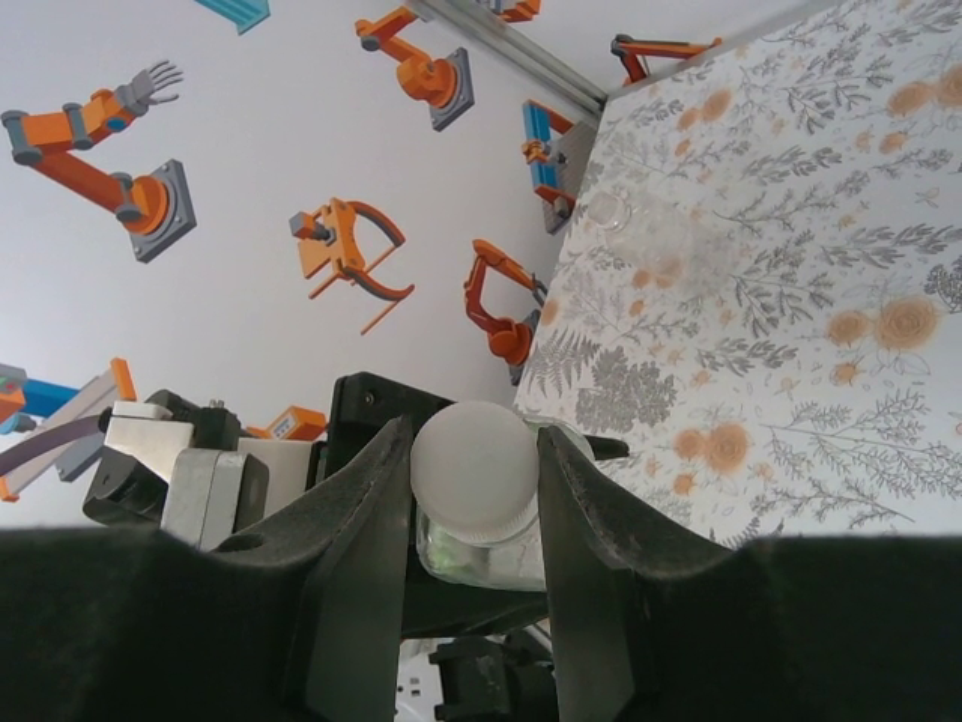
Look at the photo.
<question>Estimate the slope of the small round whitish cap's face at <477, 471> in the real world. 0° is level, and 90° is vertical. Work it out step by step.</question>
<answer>Normal (right, down, forward): (0.01, -0.06, -1.00)
Up: (-0.83, -0.29, -0.47)
Result: 61°</answer>
